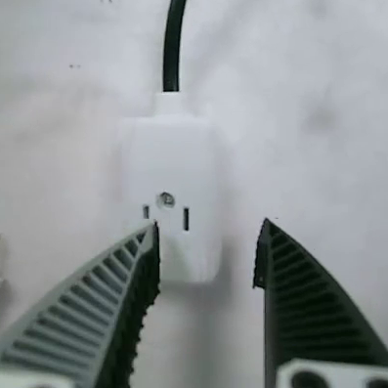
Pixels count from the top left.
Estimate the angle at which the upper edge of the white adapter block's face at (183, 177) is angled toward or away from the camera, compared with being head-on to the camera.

9° toward

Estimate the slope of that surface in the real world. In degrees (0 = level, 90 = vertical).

4°

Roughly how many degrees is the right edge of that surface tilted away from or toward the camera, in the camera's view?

5° toward

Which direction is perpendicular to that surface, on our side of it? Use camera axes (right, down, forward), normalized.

(-0.05, 0.20, -0.98)

